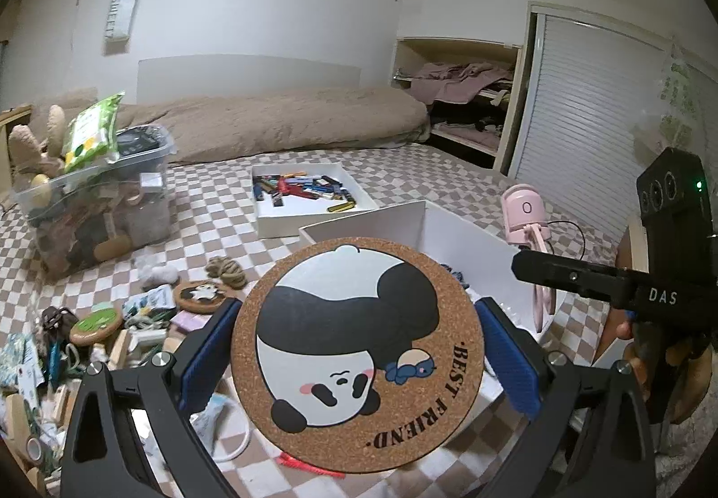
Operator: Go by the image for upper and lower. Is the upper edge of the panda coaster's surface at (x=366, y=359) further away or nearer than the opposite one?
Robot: Further away.
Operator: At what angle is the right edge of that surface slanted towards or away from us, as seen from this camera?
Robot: Away from us by 4 degrees.
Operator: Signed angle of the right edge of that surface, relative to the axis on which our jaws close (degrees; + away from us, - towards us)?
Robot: 1
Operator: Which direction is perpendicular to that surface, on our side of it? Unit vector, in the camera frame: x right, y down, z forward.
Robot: [0.04, -0.57, -0.82]
